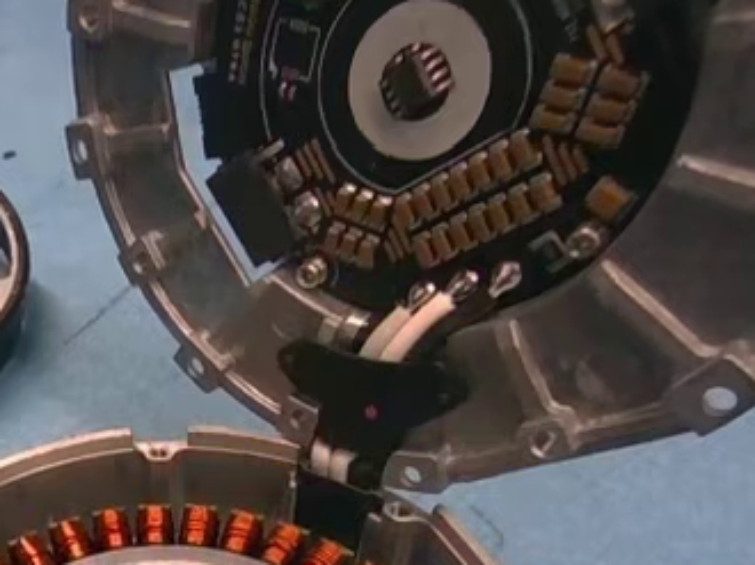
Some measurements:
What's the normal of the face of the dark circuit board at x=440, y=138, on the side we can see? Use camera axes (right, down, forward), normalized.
(-0.42, 0.34, -0.84)

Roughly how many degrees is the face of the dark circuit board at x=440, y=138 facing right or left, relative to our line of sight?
22 deg left

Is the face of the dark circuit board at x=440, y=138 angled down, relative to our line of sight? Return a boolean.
true

